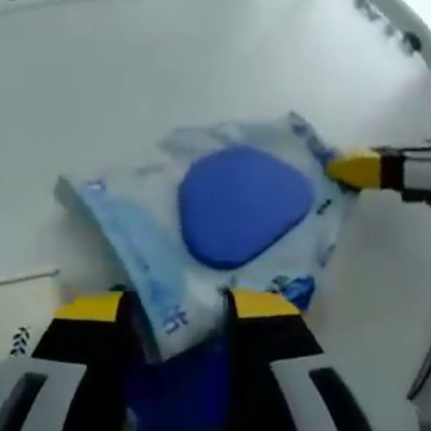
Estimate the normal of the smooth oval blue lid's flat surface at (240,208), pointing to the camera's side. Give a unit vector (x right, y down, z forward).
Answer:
x=0.34, y=-0.46, z=-0.82
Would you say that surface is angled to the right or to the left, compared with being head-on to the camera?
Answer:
right
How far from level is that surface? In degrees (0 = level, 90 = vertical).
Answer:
9°
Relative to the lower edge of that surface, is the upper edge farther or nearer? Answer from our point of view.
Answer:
farther
